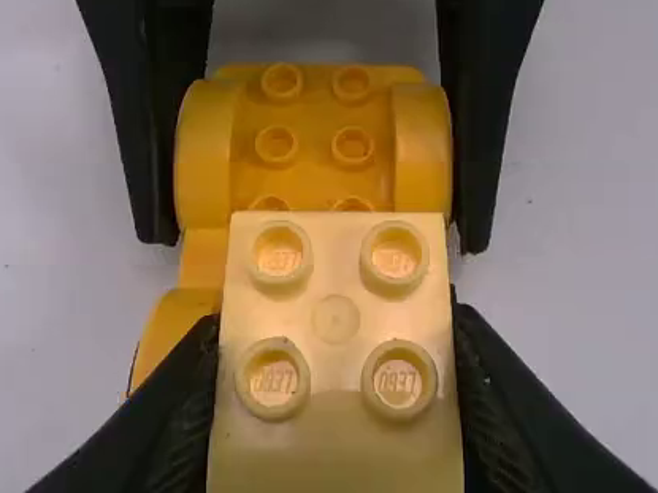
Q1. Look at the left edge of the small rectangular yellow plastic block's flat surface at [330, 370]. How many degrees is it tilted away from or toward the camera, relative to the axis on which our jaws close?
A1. 1 degree away

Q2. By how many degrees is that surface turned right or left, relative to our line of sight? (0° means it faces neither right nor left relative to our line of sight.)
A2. 1 degree left

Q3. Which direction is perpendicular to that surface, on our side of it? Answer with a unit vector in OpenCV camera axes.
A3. (-0.02, -0.27, -0.96)

